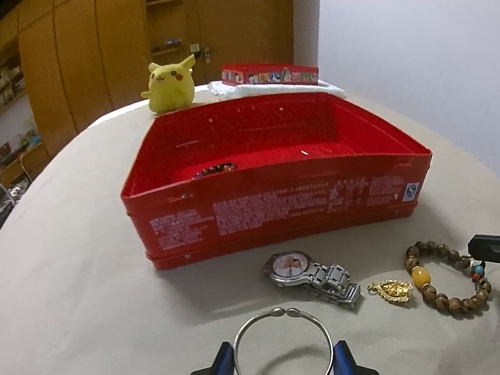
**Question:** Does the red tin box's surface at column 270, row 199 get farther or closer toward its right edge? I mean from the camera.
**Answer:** farther

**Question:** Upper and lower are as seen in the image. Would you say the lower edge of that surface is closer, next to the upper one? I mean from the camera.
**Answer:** no

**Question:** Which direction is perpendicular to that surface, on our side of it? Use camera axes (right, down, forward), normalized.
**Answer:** x=0.20, y=0.48, z=-0.85

